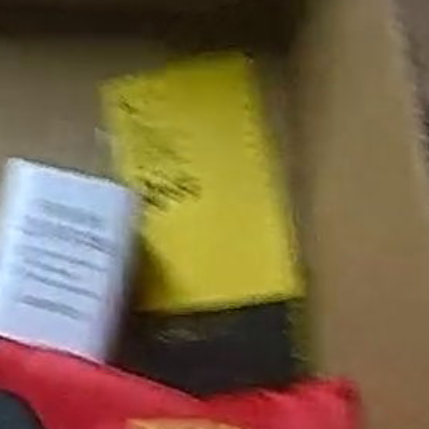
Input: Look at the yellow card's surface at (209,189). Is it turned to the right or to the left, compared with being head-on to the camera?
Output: To the right
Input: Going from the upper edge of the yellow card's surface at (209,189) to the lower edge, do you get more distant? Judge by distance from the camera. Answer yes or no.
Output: No
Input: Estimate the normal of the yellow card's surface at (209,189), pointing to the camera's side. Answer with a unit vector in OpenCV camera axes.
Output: [0.31, -0.39, -0.87]
